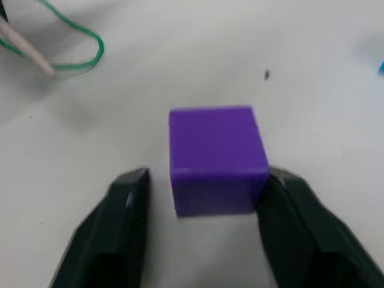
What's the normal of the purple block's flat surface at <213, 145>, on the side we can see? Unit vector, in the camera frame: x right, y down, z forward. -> [0.00, -0.67, -0.74]
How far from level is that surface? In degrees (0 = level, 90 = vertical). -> 2°
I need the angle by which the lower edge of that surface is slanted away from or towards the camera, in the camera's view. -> 42° towards
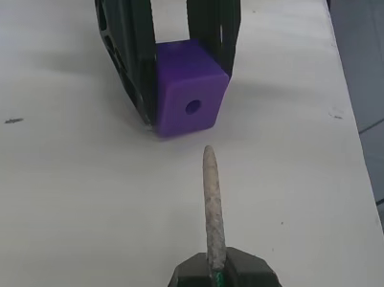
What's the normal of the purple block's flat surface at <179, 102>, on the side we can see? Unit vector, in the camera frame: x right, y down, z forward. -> [0.41, 0.69, -0.59]
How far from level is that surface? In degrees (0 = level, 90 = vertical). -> 89°
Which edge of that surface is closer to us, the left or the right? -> left
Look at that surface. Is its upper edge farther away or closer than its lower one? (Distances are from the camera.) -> closer
